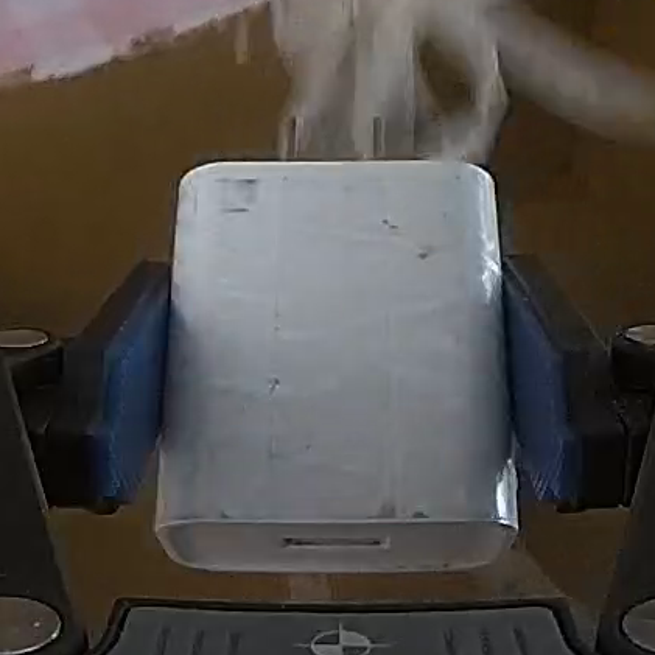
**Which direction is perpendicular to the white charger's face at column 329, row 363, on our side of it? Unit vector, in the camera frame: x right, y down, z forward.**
(-0.04, -0.38, -0.92)

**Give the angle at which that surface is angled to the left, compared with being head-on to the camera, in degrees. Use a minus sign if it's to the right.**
3

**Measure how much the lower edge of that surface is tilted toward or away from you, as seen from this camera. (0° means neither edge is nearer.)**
Toward by 21 degrees

